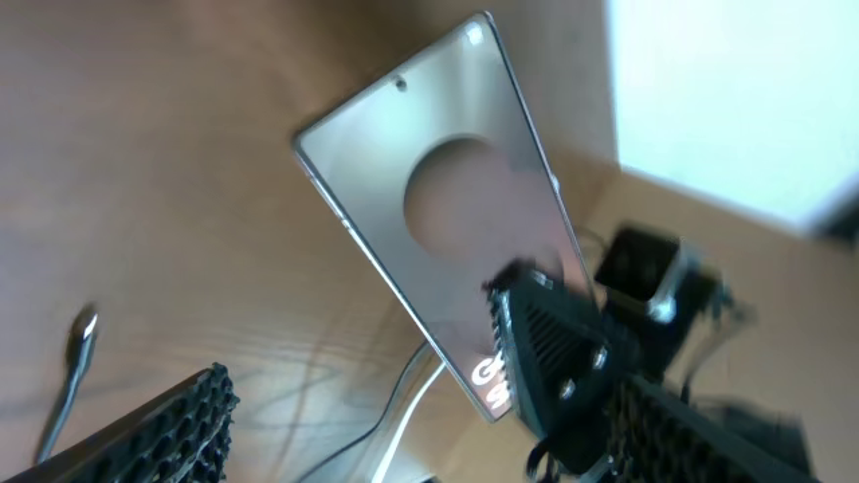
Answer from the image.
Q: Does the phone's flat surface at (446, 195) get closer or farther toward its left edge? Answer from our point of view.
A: Closer
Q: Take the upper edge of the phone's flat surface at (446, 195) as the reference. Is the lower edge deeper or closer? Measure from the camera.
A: Deeper
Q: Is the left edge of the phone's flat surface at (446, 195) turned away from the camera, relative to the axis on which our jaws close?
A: No
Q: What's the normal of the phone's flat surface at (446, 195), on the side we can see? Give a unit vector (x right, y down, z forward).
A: (0.43, 0.34, -0.83)
